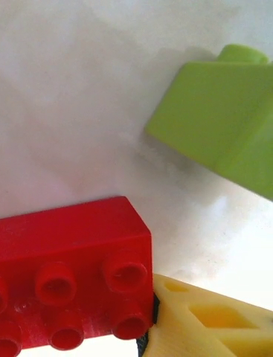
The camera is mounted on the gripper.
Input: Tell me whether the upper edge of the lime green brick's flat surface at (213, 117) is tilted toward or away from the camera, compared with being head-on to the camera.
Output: Away from the camera.
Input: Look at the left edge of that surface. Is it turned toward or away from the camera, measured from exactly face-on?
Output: Away from the camera.
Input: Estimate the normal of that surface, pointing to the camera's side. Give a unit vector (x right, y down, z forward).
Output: x=-0.80, y=-0.34, z=-0.50
